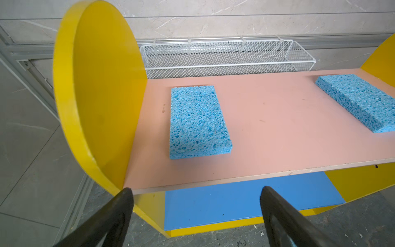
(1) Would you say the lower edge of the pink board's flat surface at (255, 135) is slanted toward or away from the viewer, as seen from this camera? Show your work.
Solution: Normal (right, down, forward): (0.01, -0.66, -0.75)
Result: toward the viewer
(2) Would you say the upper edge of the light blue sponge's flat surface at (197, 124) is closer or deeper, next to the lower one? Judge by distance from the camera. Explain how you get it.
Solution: Normal (right, down, forward): (0.00, -0.65, -0.76)
Result: deeper
